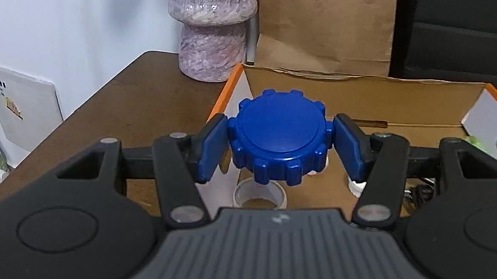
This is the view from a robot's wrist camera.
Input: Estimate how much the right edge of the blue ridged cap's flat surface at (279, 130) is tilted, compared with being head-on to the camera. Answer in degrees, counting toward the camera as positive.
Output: 3
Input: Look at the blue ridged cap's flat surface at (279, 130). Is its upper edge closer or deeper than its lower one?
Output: Deeper.
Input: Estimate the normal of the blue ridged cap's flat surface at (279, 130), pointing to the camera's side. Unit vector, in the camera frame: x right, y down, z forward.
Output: (-0.11, -0.60, -0.79)
